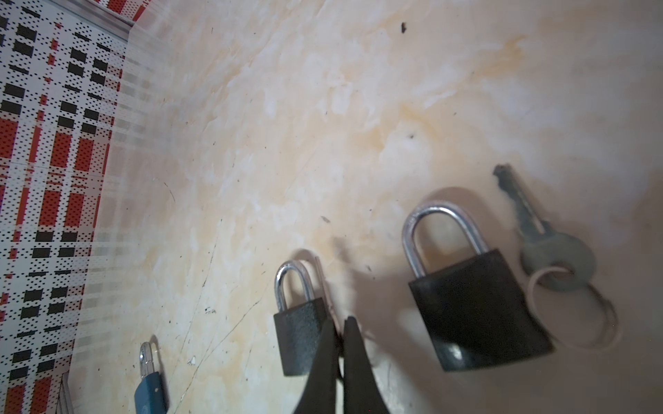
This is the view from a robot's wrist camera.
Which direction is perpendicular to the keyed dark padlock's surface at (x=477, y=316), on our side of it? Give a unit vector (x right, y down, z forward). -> (-0.61, -0.18, -0.77)
